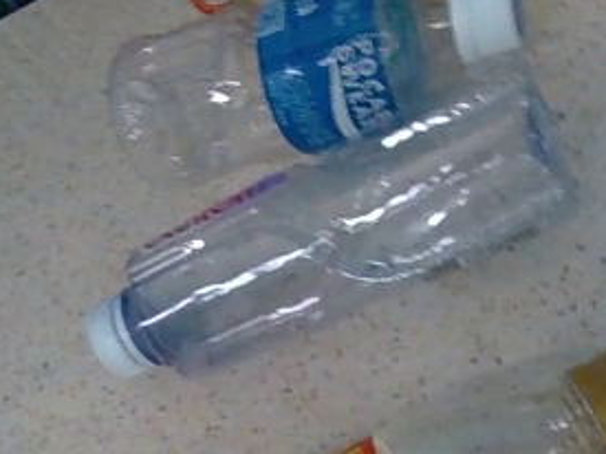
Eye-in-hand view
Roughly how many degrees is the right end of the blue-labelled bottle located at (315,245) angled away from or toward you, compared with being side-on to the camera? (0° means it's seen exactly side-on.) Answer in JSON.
{"direction": "toward", "degrees": 5}

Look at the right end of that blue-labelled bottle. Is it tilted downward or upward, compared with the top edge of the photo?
up

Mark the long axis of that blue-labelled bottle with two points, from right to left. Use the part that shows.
(557,131) and (95,349)

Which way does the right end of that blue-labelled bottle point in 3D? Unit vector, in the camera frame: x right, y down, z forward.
[0.91, -0.41, -0.08]

